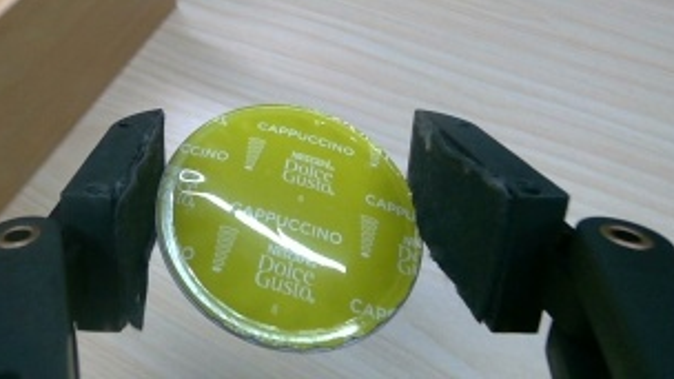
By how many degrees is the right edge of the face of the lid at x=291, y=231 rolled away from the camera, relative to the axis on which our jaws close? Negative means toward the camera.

4

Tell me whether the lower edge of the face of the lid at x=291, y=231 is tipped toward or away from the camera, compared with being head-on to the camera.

Toward

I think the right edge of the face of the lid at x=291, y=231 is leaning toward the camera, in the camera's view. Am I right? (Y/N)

N

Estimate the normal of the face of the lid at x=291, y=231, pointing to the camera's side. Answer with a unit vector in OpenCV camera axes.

[0.24, -0.41, -0.88]

